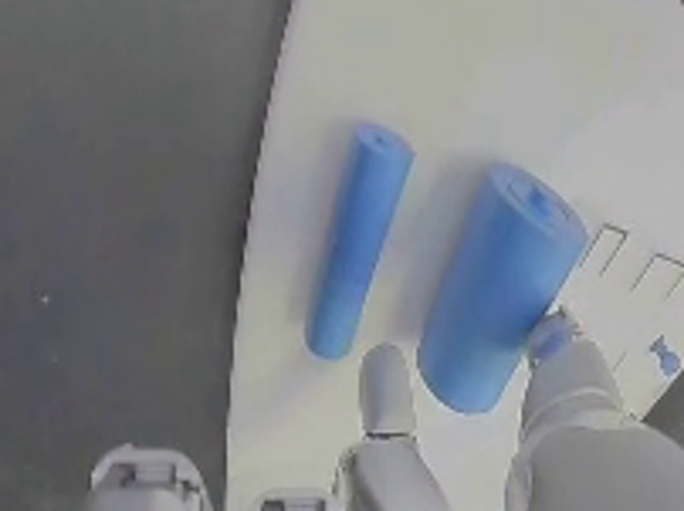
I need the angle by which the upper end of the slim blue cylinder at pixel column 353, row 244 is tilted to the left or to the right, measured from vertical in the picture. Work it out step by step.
Ends: upper column 389, row 131; lower column 322, row 358
Result: 16 degrees right
